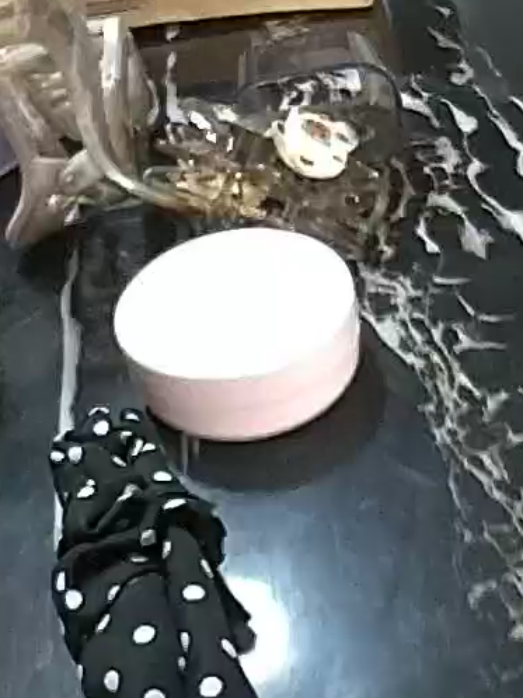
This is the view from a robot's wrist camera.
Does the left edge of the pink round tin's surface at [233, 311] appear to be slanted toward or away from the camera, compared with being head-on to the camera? away from the camera
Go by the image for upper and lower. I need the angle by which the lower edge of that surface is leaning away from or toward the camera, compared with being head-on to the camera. toward the camera by 51°
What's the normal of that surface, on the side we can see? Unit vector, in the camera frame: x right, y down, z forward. (-0.15, -0.74, -0.65)
